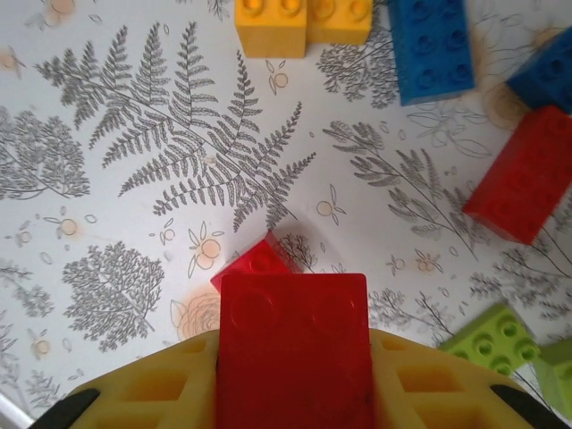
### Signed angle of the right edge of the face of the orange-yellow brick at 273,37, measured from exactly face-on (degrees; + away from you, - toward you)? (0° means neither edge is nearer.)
-3

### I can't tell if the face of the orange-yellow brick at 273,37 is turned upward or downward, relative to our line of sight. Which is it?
down

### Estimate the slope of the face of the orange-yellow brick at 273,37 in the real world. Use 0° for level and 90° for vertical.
90°

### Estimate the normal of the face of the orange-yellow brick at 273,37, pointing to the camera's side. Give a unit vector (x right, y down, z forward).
(-0.01, 1.00, 0.06)

